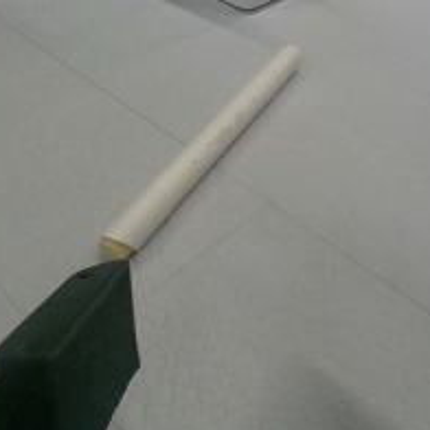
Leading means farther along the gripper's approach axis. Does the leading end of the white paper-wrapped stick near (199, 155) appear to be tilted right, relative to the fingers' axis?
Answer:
yes
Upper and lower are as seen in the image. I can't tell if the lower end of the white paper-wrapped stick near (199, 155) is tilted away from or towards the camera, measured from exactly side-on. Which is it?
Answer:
towards
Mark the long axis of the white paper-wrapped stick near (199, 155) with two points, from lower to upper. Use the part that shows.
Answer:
(106, 258) and (297, 49)
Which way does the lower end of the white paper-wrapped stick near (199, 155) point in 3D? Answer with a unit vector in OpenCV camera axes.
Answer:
(-0.52, 0.65, -0.55)
